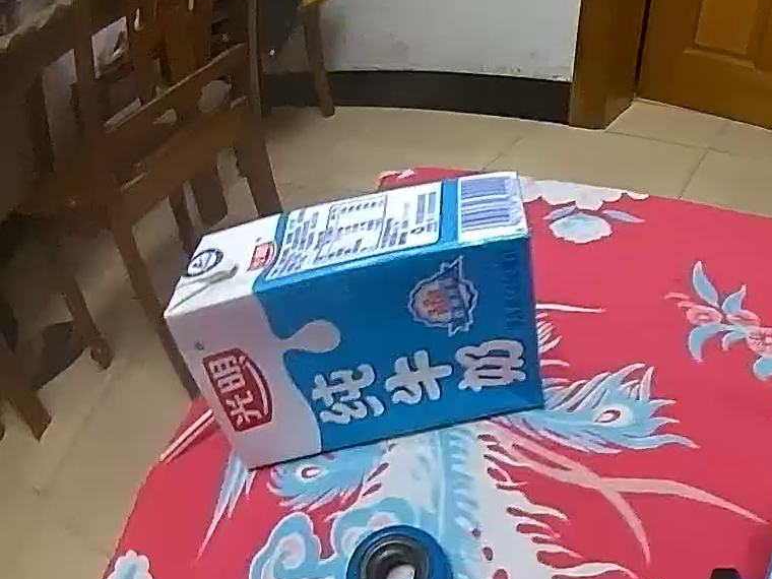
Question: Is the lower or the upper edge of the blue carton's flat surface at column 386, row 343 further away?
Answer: Lower

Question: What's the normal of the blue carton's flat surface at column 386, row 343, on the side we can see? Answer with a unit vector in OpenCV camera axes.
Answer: x=-0.06, y=0.58, z=-0.81

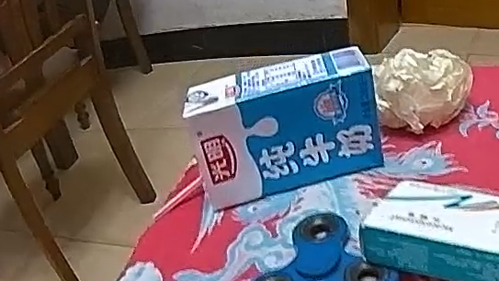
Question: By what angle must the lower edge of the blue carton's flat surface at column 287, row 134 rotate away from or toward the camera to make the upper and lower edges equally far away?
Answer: Turn it 27° toward the camera

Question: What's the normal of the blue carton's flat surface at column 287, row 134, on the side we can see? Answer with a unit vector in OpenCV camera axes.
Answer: x=0.05, y=0.45, z=-0.89

